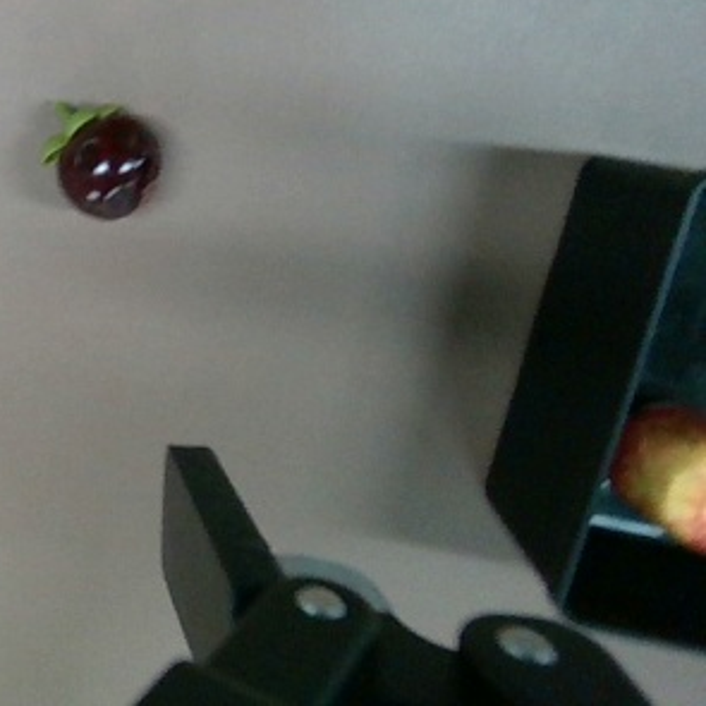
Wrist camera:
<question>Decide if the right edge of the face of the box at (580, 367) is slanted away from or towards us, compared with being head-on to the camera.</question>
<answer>Towards</answer>
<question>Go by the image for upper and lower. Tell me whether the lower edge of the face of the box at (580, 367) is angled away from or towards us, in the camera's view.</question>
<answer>Towards</answer>
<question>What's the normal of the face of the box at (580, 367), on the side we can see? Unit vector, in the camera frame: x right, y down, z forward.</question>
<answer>[-0.94, -0.18, -0.28]</answer>
